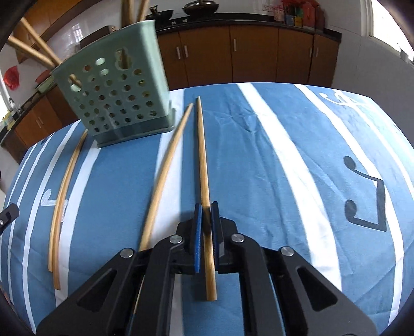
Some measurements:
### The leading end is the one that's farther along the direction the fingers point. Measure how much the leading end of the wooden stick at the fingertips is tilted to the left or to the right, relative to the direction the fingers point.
4° to the left

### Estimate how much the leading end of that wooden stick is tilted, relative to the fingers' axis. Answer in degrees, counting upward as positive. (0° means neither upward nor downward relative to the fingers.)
37

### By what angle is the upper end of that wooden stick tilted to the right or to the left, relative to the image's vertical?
4° to the left

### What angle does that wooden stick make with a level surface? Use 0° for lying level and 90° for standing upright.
0°

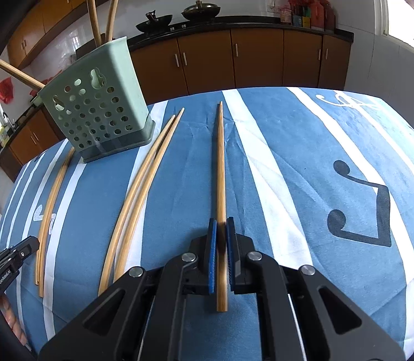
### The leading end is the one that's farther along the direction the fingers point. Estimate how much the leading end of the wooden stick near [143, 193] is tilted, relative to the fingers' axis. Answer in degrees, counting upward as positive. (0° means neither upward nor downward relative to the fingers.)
38

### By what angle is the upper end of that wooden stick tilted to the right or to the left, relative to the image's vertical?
21° to the right

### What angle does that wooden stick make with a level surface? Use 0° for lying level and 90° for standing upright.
1°

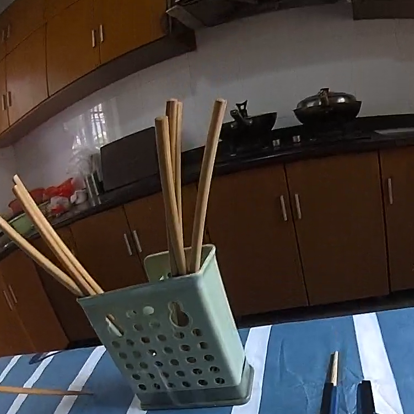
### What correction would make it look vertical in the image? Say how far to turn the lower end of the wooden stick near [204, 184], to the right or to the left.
turn it 9° to the right

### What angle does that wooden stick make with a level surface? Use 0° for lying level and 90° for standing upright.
66°

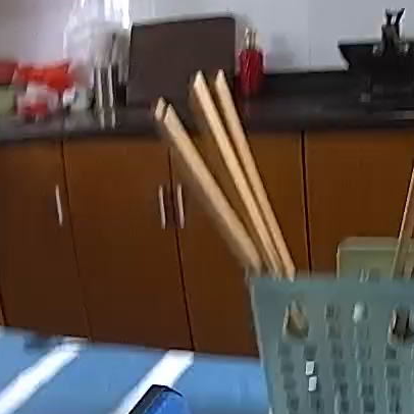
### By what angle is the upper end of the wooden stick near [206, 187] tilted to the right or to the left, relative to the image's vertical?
31° to the left

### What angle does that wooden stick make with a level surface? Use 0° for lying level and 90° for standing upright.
63°

